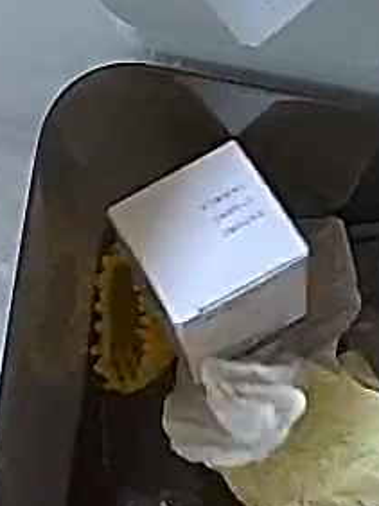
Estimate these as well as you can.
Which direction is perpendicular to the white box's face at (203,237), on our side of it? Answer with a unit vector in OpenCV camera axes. (-0.32, -0.24, -0.92)
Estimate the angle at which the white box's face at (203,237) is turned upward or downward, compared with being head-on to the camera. 15° upward
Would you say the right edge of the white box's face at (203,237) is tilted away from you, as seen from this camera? no
